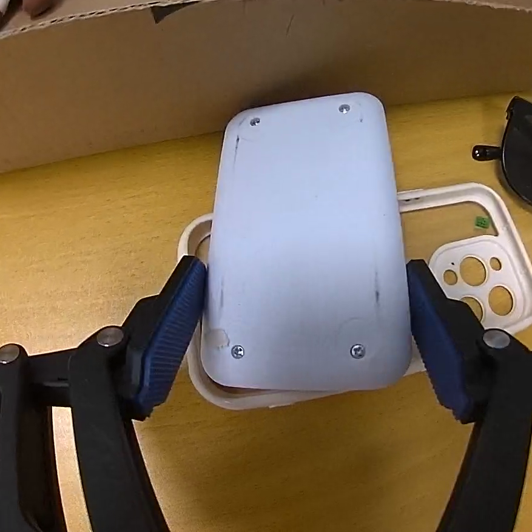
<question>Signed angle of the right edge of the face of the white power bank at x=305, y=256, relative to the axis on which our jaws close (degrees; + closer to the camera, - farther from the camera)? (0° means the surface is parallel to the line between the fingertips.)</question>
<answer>7</answer>
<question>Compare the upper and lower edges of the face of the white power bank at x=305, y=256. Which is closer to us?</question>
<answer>The lower edge.</answer>
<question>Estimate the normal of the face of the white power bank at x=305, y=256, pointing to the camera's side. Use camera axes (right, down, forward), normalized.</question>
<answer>[-0.19, -0.25, -0.95]</answer>
